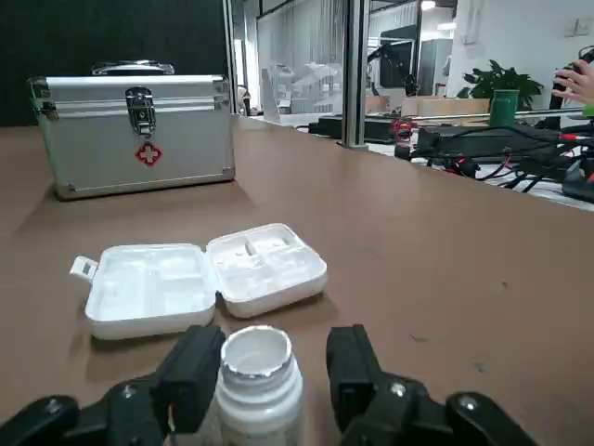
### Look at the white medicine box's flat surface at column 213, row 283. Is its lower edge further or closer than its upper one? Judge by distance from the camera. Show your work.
Normal (right, down, forward): x=-0.05, y=-0.94, z=-0.35
Result: closer

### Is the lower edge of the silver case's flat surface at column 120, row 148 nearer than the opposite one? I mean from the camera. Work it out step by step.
Normal (right, down, forward): x=0.38, y=0.34, z=-0.86
Result: nope

